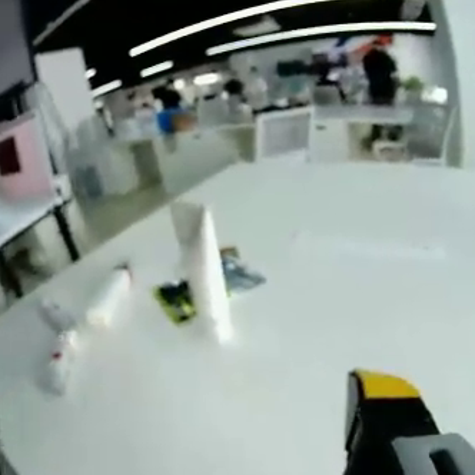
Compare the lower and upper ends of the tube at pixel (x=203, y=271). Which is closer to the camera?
the upper end
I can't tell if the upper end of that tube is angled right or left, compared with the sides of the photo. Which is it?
left
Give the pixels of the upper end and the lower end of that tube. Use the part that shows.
(x=187, y=198) and (x=219, y=344)
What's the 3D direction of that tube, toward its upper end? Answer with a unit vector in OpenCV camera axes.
[-0.15, -0.90, -0.42]
